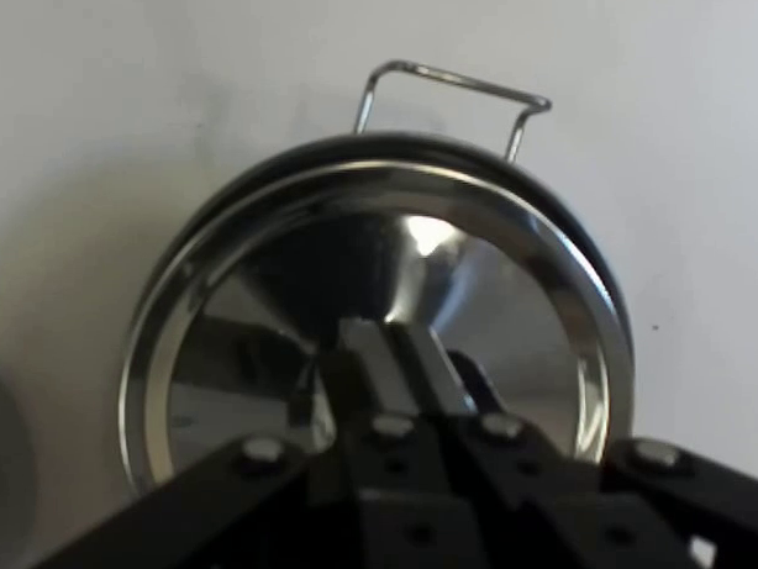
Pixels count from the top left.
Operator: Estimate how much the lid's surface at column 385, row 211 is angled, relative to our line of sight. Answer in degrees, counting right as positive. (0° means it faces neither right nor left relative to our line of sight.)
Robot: 7
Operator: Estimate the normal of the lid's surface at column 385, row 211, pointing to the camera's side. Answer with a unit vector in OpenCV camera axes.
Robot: [0.11, 0.18, -0.98]
